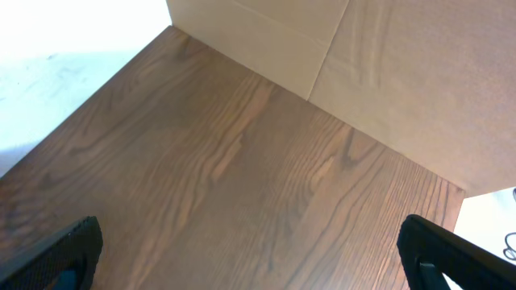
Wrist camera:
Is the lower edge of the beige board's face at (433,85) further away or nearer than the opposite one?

Further away

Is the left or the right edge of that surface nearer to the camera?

Right

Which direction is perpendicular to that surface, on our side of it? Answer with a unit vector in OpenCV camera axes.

x=-0.54, y=0.77, z=-0.35

